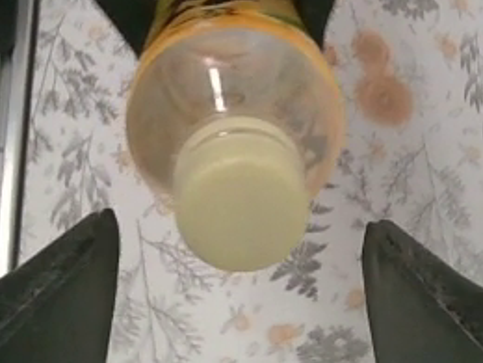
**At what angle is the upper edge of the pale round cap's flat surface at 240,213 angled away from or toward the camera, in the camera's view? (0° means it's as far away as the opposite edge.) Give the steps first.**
Normal (right, down, forward): x=0.04, y=0.40, z=-0.91
Result: Toward the camera by 26°

